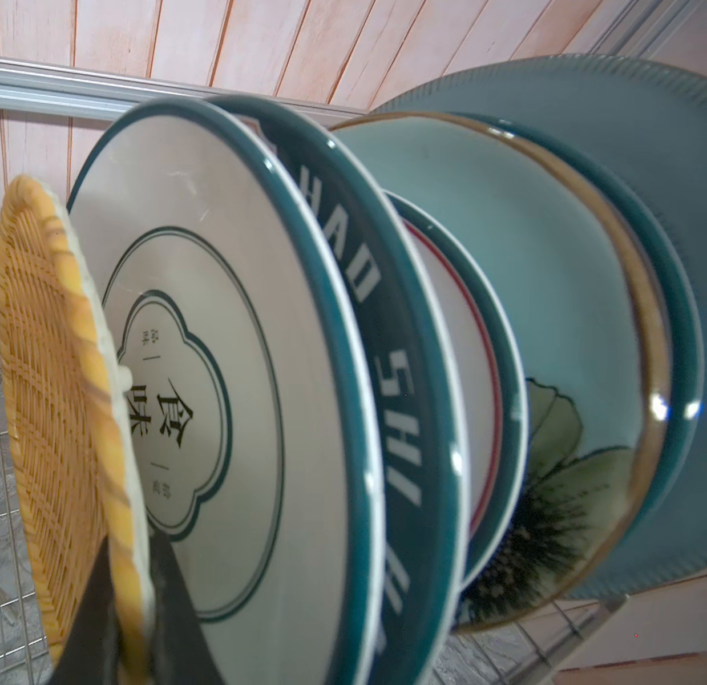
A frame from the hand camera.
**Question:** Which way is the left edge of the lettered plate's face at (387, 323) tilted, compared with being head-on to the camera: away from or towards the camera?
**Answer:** Away

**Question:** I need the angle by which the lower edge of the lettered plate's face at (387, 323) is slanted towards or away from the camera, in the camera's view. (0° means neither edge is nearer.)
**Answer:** 2° away

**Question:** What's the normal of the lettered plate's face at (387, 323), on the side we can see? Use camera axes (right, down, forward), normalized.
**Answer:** (-0.55, 0.06, -0.83)

